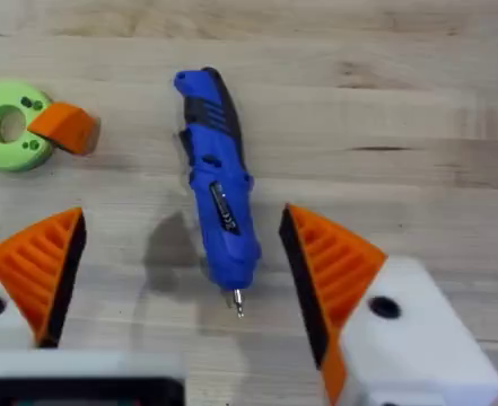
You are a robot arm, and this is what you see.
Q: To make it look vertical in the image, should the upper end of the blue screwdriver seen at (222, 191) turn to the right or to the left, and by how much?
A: Turn it 9 degrees right.
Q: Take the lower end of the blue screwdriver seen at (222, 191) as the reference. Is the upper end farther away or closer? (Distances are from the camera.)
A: Farther away.
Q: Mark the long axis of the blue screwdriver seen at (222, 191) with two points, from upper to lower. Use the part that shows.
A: (203, 67) and (241, 316)
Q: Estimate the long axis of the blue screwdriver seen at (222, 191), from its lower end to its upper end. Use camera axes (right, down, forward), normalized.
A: [-0.15, -0.98, 0.10]
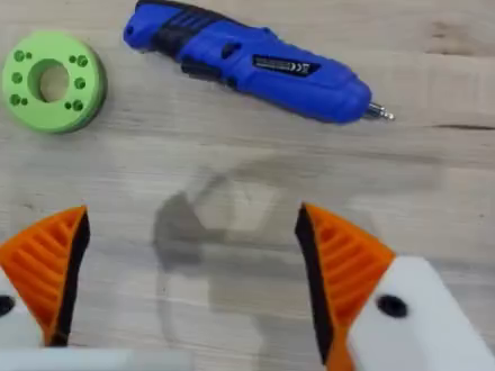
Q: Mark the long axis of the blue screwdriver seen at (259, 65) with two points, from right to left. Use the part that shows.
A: (394, 116) and (128, 16)
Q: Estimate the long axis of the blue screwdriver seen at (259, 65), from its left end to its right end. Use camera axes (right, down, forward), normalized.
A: [0.92, 0.39, -0.02]
